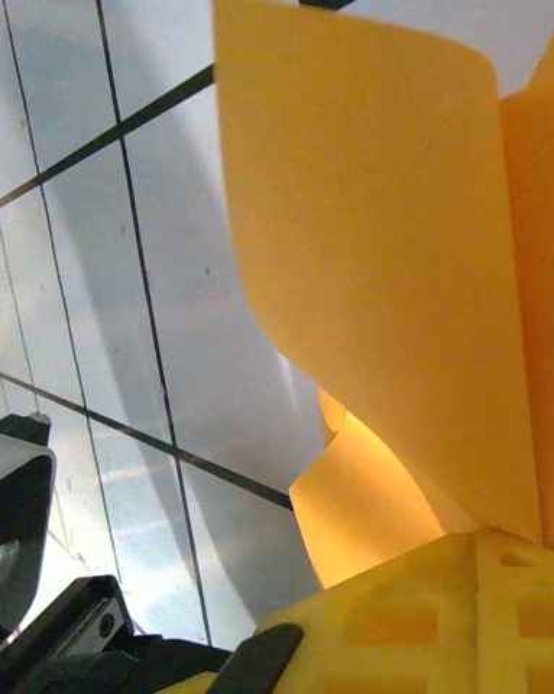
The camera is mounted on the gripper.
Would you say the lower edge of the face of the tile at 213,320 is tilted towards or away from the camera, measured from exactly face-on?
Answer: Away from the camera
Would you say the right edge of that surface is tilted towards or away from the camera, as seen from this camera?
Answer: Towards the camera
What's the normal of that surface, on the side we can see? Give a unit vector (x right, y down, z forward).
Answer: (-0.86, 0.18, -0.48)
